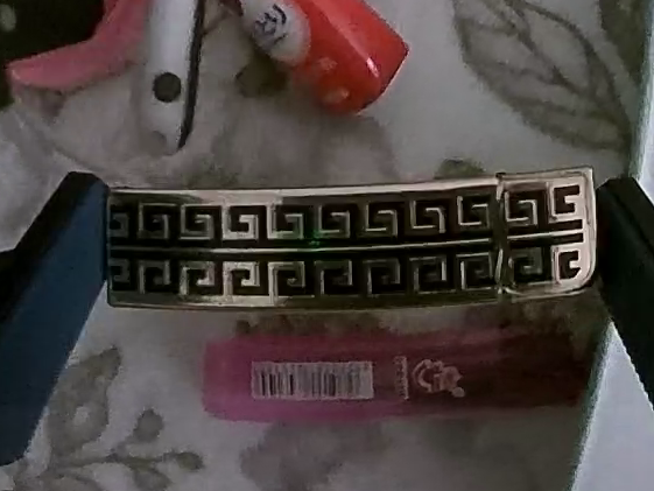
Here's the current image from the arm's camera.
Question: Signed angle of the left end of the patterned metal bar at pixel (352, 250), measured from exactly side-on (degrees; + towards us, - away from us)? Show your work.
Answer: Ends: left (107, 249); right (597, 230)
Axis, right to left (right, down, forward): x=-1.00, y=0.03, z=0.08
Result: -3

